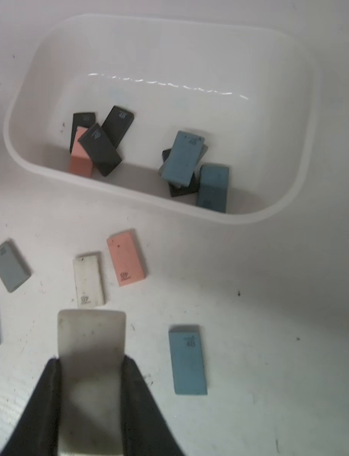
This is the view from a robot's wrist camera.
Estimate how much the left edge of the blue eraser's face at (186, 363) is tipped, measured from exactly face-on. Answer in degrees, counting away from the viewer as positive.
-7
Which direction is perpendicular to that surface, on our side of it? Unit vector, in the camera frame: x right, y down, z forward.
x=0.09, y=-0.24, z=-0.97
